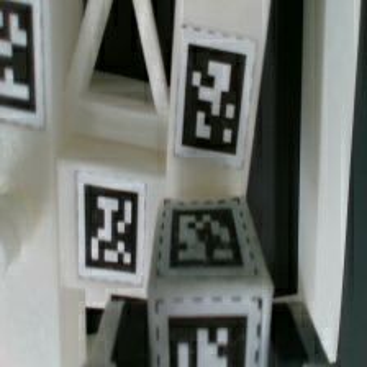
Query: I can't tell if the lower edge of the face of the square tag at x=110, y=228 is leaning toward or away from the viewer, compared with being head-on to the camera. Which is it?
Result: Away from the viewer.
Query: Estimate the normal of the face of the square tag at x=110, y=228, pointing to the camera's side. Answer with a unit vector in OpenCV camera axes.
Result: [0.00, 0.36, -0.93]
